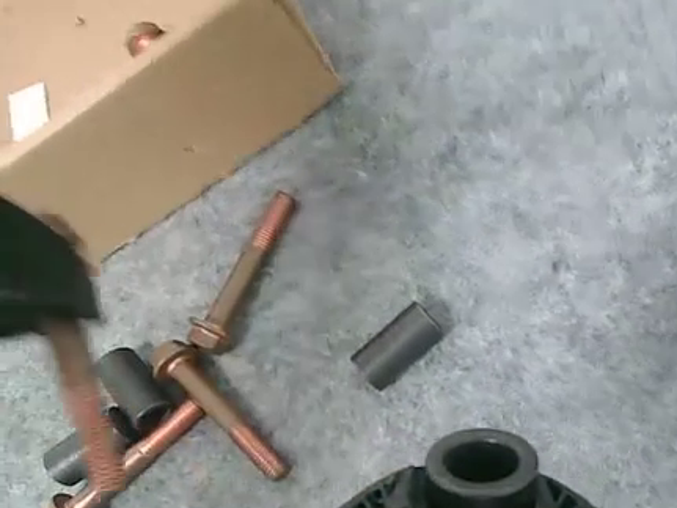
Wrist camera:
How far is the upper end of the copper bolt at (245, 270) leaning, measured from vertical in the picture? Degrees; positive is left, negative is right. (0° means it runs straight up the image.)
-30

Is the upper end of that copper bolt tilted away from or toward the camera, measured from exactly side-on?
Away.

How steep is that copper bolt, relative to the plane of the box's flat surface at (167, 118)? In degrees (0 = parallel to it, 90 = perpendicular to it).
38 degrees.

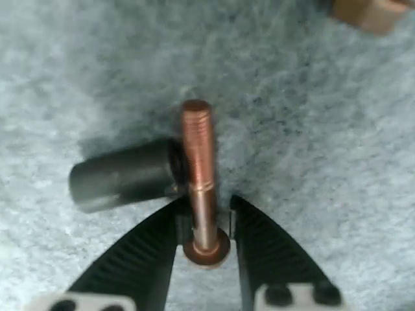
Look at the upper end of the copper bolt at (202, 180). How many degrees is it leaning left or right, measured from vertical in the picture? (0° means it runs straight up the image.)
6 degrees left.

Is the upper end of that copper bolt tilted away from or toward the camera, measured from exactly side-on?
Toward.

